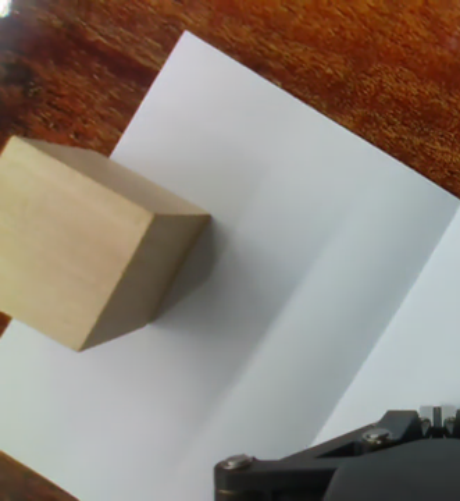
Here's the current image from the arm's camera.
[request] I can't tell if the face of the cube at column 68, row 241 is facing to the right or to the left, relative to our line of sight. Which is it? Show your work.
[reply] Normal (right, down, forward): x=-0.29, y=0.08, z=-0.95
Result: left
